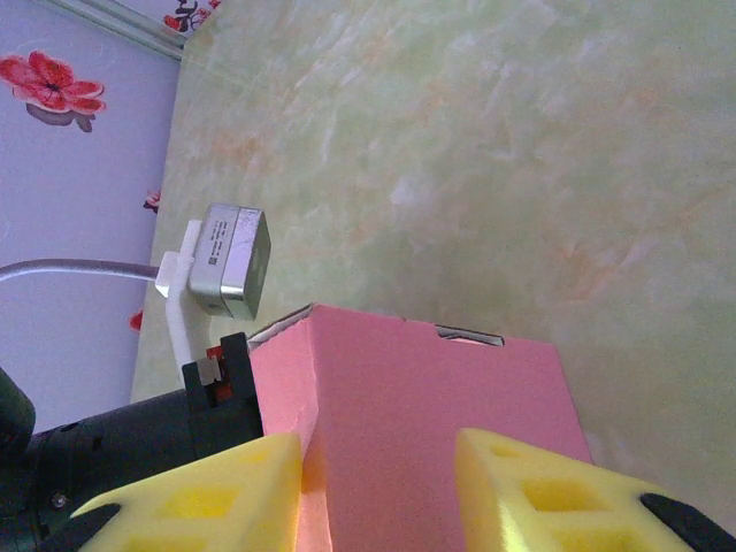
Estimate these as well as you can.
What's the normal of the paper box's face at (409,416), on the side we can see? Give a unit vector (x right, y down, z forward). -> [0.65, -0.44, -0.62]
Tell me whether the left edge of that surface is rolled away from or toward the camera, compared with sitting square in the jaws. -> toward the camera
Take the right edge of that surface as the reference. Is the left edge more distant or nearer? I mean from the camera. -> nearer
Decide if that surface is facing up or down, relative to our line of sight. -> up
